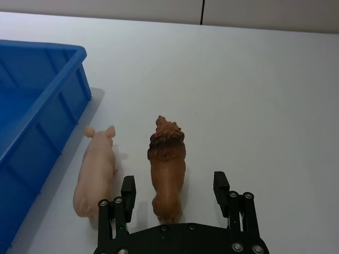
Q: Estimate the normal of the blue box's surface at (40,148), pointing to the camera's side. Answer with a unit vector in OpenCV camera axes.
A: (0.99, 0.15, 0.00)
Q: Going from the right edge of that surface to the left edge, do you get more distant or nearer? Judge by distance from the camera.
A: Nearer
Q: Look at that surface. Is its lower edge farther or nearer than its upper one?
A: Farther
